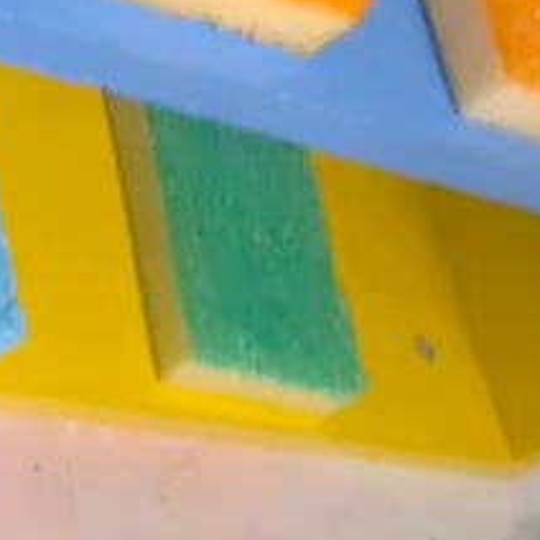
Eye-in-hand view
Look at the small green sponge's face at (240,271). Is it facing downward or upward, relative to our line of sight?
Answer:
upward
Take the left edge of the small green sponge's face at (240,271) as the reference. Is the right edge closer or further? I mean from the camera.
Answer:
further
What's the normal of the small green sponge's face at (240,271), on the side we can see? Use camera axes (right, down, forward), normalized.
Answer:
[0.65, -0.44, -0.62]
